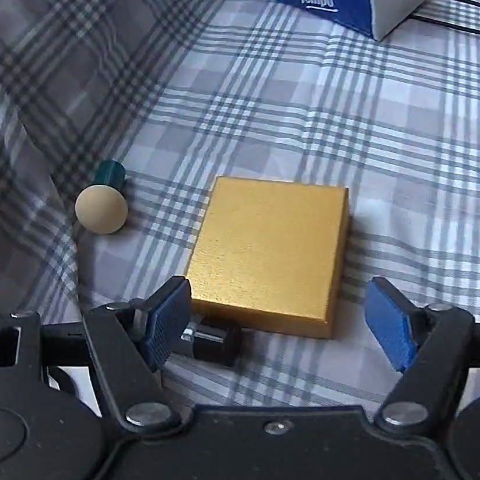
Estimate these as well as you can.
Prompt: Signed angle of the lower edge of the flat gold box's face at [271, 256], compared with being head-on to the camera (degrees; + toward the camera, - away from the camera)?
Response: 25

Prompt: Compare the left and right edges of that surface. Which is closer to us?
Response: right

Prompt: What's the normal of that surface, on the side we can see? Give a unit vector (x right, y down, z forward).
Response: (-0.21, -0.45, -0.87)

